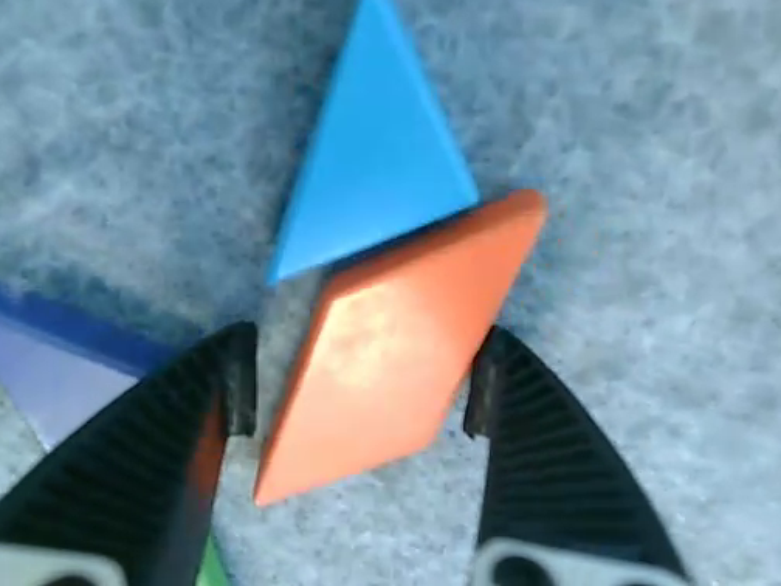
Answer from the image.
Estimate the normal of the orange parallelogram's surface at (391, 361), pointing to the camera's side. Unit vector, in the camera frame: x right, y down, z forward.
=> [0.08, 0.56, -0.83]
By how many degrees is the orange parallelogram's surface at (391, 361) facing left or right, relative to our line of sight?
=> 6° right
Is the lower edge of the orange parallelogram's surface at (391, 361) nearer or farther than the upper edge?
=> farther
